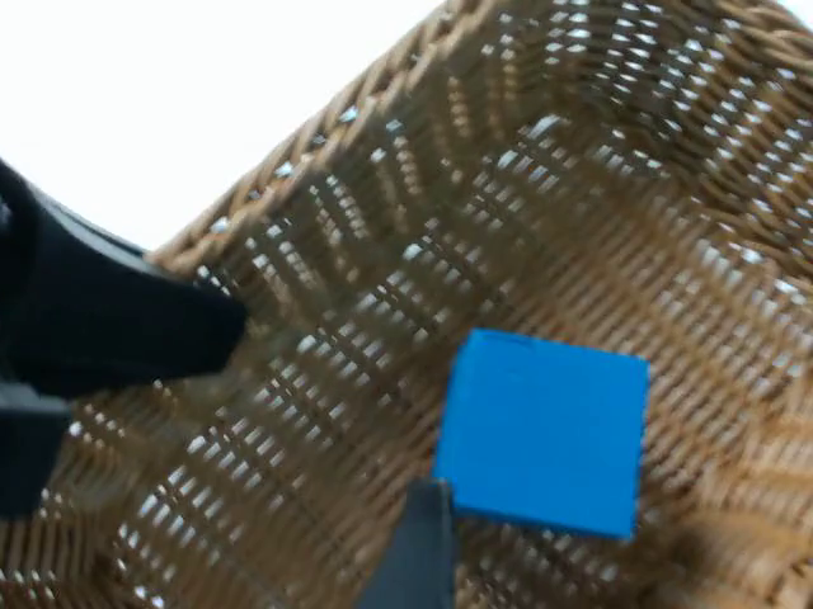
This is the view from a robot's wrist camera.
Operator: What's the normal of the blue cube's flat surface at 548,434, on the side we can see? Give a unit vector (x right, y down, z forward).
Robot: [0.00, -0.35, -0.94]
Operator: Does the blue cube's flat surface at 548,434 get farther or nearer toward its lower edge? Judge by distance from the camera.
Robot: Nearer
